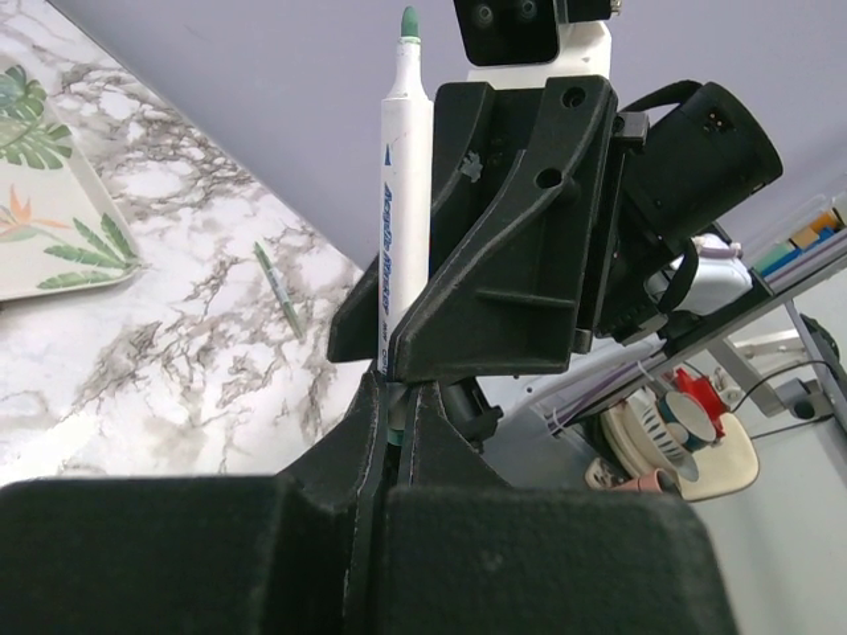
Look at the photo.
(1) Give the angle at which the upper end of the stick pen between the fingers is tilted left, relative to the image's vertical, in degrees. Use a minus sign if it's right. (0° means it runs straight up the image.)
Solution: -3
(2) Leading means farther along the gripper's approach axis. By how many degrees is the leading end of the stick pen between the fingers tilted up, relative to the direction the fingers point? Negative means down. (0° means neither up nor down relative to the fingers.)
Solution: 57
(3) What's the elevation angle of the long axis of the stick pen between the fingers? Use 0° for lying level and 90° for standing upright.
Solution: 47 degrees
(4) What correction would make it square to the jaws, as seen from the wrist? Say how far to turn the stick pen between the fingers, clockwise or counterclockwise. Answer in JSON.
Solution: {"turn": "counterclockwise", "degrees": 5}
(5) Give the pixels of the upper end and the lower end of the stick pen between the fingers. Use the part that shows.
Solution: column 415, row 7 and column 394, row 373
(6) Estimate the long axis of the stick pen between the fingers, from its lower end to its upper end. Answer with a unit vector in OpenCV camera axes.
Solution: [0.07, -0.96, -0.29]
